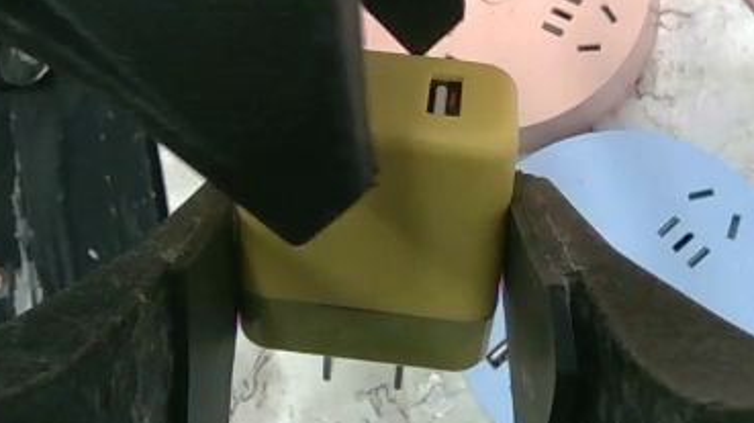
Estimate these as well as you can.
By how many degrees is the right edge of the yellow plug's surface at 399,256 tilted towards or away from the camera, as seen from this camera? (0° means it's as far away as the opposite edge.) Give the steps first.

Normal (right, down, forward): [-0.08, 0.53, -0.85]
Result: 4 degrees towards the camera

